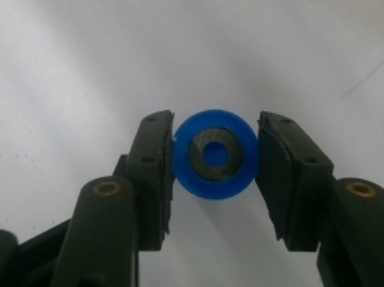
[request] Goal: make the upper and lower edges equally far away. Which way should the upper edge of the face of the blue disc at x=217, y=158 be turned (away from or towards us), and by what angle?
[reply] turn it towards us by 1°
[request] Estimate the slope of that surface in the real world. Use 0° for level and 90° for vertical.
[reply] 6°
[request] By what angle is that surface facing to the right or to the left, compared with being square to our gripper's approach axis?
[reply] to the right by 3°
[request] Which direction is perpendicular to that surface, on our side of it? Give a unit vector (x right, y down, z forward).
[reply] (0.06, -0.06, -1.00)
